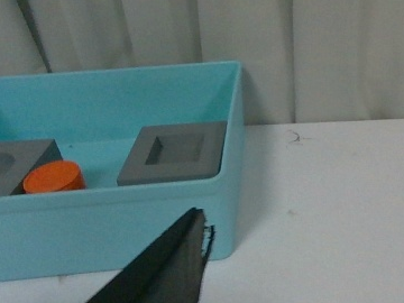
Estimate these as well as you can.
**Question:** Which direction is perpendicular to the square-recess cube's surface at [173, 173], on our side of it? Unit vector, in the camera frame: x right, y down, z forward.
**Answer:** (-0.17, -0.80, -0.57)

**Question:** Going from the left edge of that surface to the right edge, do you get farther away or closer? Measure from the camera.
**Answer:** Closer

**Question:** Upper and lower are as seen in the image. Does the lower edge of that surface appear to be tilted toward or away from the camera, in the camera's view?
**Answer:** Toward

